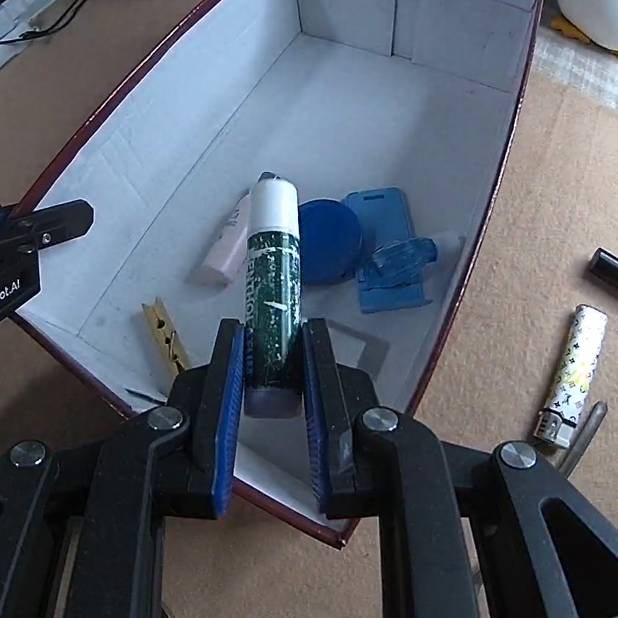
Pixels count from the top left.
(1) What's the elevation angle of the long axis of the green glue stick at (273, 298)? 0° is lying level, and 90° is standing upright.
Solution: 0°.
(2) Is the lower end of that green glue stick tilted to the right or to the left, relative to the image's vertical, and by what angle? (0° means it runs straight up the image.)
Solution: 0°.
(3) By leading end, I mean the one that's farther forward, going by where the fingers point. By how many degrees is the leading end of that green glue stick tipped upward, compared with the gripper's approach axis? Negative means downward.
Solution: 45
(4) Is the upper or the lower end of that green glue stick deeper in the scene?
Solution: Upper.
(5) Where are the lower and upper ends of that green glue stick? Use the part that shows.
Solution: (273, 417) and (273, 178)
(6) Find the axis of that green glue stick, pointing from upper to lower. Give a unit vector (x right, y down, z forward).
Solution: [0.03, 0.95, -0.32]
